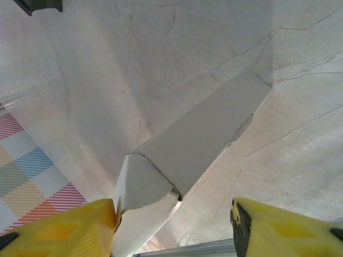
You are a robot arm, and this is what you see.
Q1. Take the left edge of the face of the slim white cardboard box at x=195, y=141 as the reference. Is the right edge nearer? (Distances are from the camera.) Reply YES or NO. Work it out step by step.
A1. Normal (right, down, forward): [0.26, -0.56, -0.78]
Result: NO

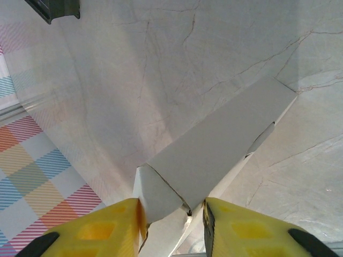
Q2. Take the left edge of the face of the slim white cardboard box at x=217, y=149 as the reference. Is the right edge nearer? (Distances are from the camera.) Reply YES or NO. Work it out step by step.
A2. Normal (right, down, forward): [0.16, -0.65, -0.74]
Result: NO

